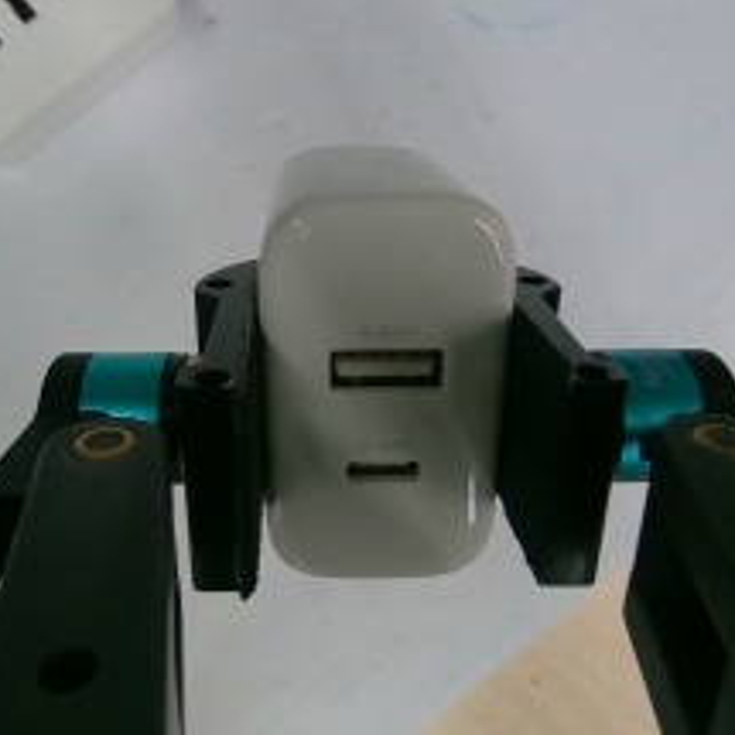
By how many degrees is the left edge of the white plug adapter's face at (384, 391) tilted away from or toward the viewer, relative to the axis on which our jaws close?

0°

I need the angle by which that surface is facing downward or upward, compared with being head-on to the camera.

down by 21°

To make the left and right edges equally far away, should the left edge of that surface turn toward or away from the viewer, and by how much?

turn it away from the viewer by 8°

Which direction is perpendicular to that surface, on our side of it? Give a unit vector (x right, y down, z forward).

x=0.10, y=0.33, z=-0.94

